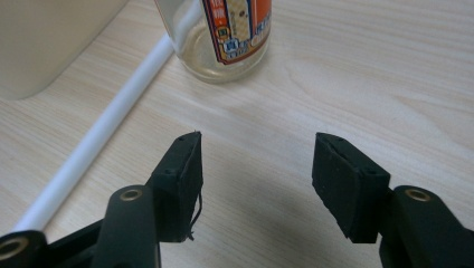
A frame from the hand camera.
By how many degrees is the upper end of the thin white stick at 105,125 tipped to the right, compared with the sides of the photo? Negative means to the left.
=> 37
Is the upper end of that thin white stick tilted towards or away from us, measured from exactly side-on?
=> away from us
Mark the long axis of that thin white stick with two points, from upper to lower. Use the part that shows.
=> 170,38 and 24,233
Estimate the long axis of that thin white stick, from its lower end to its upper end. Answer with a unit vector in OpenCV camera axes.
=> [0.42, -0.83, 0.36]
